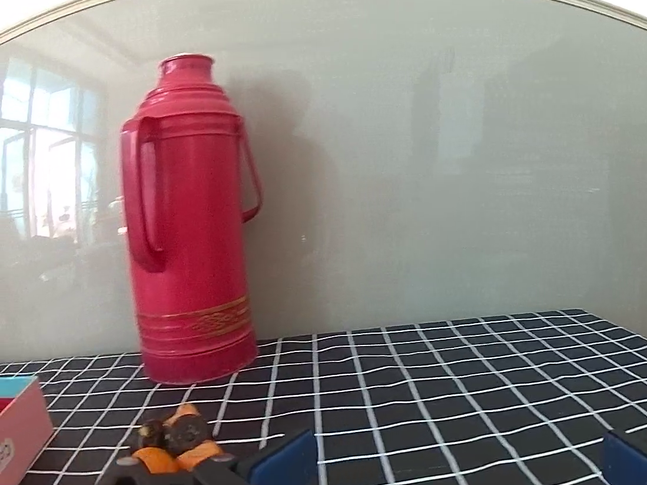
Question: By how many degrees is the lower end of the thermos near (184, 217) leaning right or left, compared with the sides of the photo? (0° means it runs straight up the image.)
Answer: 1° right.

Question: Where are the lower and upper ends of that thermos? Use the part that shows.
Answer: (202, 382) and (193, 53)

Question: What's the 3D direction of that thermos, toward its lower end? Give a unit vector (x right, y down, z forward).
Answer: x=0.02, y=0.99, z=0.11

